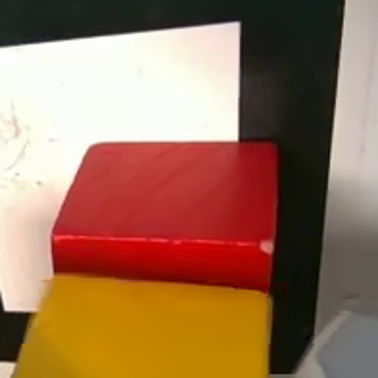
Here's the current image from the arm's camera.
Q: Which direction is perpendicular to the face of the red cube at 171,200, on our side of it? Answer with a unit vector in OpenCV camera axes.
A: (-0.02, -0.87, -0.48)
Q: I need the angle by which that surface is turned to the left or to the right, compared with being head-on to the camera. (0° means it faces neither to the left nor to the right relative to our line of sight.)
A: left by 3°
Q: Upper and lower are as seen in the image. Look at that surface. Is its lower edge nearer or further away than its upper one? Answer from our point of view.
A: nearer
